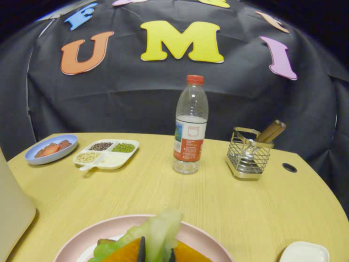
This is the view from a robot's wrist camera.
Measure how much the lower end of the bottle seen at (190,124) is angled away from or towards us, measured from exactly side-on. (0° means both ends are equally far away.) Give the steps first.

Ends: lower (185,174); upper (193,75)
Axis, upper to lower (right, down, forward): [-0.06, 0.98, 0.20]
Result: 10° away

